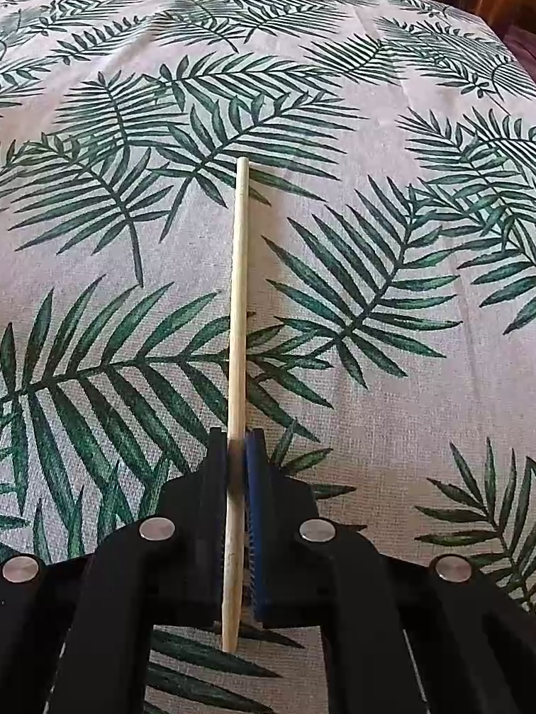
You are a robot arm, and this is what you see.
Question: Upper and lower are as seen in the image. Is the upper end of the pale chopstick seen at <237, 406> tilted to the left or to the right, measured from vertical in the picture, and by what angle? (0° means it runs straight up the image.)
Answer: 1° right

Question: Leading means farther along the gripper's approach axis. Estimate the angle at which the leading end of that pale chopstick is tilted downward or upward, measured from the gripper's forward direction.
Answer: 45° up

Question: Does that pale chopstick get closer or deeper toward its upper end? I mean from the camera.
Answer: deeper

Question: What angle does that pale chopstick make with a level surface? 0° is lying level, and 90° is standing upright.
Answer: 1°

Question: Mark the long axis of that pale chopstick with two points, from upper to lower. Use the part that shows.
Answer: <240, 157> and <233, 652>

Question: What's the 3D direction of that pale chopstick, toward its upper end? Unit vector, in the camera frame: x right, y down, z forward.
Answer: x=-0.02, y=-0.88, z=0.47

